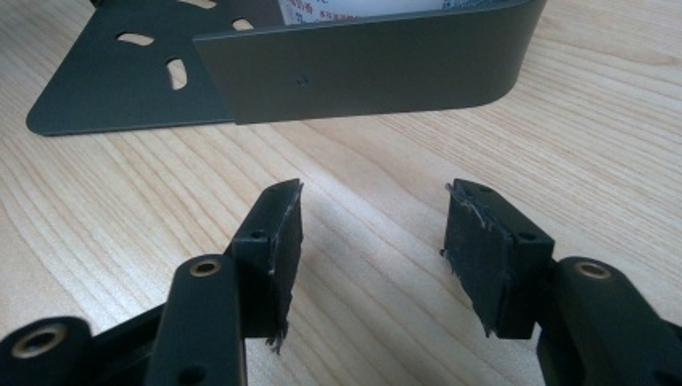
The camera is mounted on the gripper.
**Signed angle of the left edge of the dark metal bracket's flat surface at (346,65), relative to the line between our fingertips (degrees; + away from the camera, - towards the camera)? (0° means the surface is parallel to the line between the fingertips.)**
-2

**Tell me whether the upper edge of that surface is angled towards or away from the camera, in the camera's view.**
Towards the camera.

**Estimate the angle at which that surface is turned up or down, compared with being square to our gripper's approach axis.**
Down by 42 deg.

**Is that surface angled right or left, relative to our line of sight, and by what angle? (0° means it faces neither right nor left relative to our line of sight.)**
Right by 3 deg.

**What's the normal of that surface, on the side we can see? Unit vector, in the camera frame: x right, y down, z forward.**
[0.03, 0.86, -0.51]

